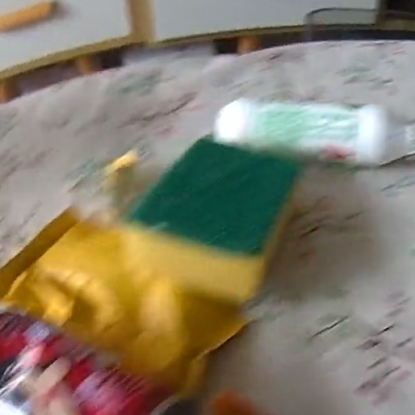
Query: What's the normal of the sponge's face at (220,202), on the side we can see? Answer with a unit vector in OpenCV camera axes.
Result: [0.06, -0.80, -0.60]
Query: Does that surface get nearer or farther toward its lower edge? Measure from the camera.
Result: Nearer
